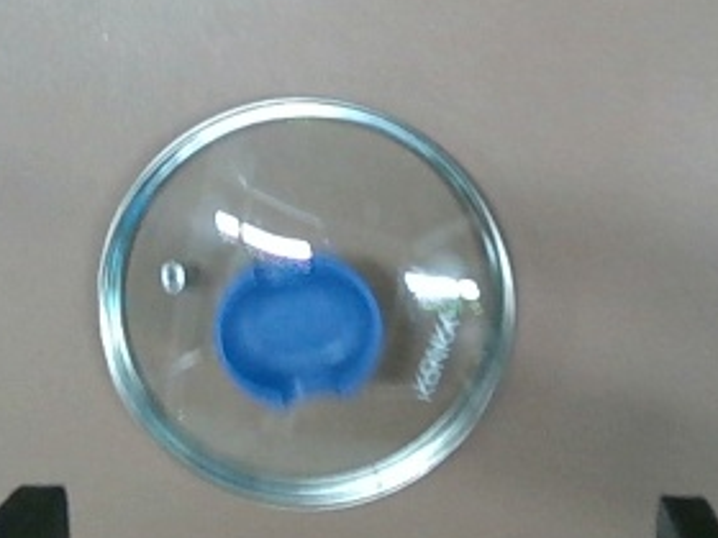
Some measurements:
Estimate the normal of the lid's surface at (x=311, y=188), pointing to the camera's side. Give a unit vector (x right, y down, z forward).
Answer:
x=-0.03, y=0.17, z=-0.99
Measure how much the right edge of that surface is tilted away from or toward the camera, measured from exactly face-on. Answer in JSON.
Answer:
{"direction": "toward", "degrees": 5}
